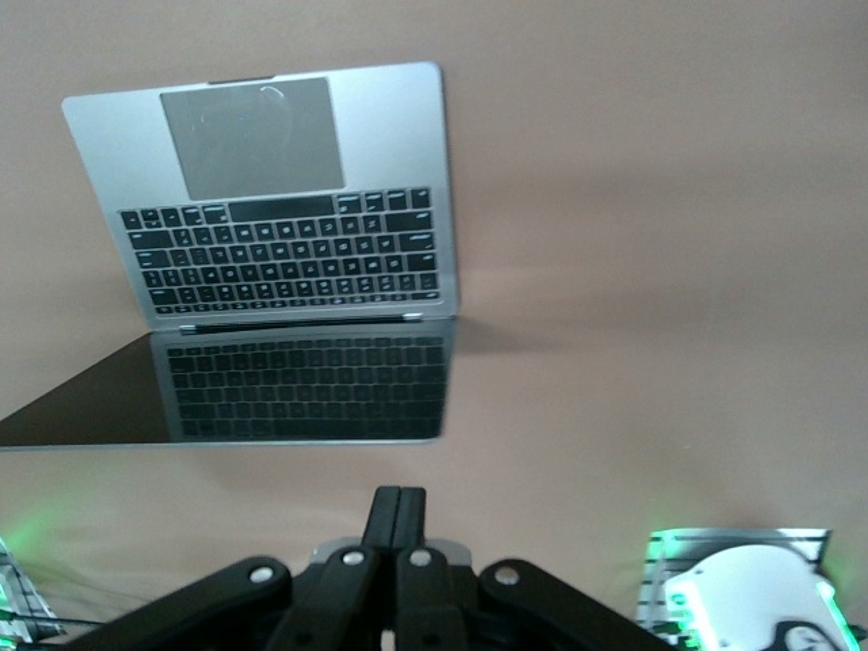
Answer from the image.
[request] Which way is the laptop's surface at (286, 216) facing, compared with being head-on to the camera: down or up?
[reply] Down.
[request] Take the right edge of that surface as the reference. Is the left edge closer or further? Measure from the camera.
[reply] Further.
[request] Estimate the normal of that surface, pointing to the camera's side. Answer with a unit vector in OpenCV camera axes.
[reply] x=-0.07, y=0.46, z=-0.88
